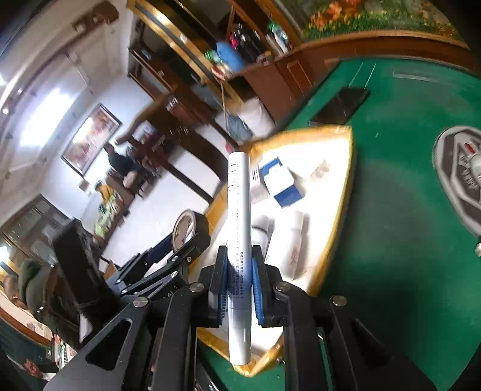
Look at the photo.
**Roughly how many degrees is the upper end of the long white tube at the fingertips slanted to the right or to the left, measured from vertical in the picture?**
To the left by 1°

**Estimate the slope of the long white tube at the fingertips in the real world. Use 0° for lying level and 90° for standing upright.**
19°

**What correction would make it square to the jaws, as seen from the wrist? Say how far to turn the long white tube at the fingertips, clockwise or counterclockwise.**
Turn it clockwise by 1°

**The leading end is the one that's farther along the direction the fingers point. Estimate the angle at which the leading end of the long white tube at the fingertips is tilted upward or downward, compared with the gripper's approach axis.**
Upward by 57°

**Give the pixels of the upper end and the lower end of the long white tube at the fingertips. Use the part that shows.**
<238, 152> and <240, 364>

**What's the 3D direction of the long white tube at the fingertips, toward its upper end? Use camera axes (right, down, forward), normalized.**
x=-0.01, y=-0.94, z=0.34

